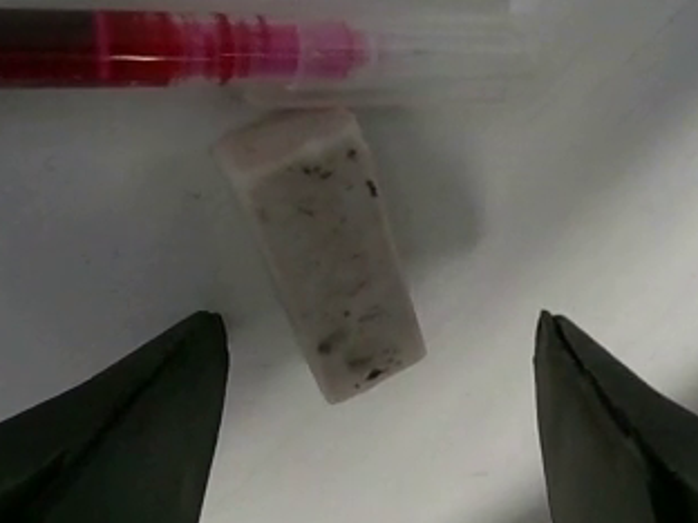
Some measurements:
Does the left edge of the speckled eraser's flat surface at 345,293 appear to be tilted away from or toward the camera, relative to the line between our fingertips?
Toward the camera
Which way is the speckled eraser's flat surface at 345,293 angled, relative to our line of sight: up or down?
Down
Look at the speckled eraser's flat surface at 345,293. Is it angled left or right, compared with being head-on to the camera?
Right
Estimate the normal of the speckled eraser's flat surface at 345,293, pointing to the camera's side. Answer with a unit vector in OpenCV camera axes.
[0.37, 0.54, -0.76]
